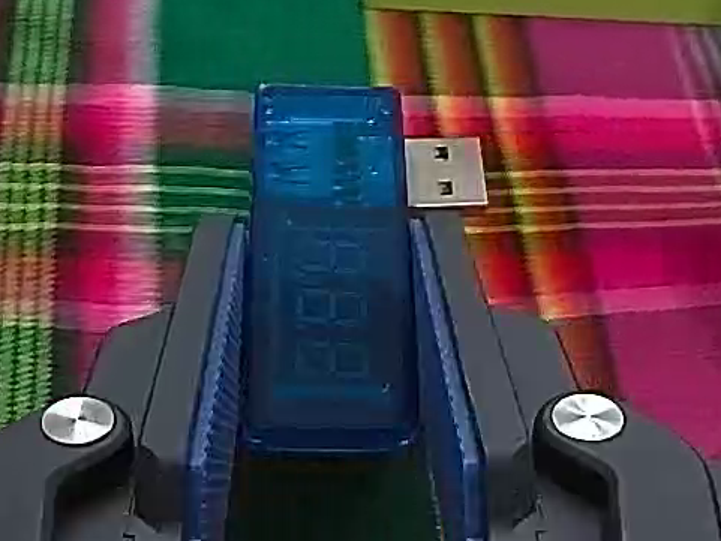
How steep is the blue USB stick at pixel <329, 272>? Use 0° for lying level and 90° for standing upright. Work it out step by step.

Ends: upper <325, 87>; lower <333, 456>
Axis, lower to upper (right, down, forward): x=-0.04, y=-0.95, z=0.30
Up: x=0.21, y=-0.39, z=-0.90
Result: 5°

